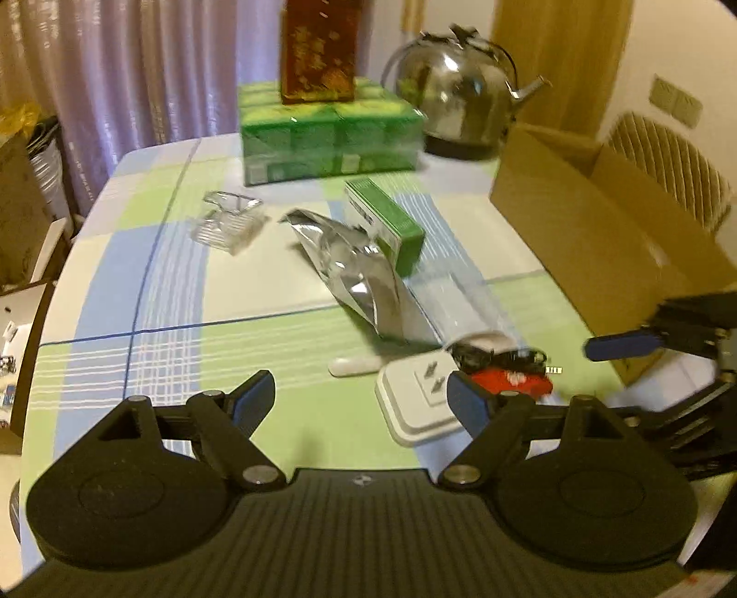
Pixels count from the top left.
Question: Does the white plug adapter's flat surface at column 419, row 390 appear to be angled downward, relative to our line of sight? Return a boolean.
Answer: False

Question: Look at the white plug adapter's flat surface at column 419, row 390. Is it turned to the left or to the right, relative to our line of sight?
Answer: To the right.

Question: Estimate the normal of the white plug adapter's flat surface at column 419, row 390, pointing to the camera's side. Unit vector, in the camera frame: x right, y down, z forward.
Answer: [0.13, -0.64, -0.76]

